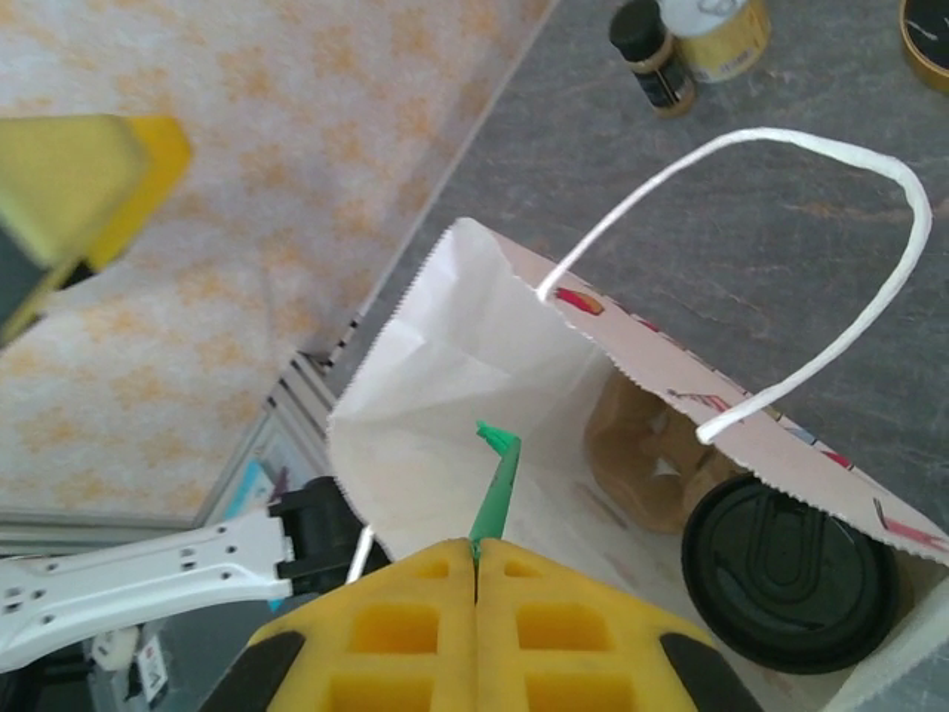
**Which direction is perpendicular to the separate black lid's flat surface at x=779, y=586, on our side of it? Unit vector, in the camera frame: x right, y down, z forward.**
x=-0.50, y=-0.38, z=-0.78

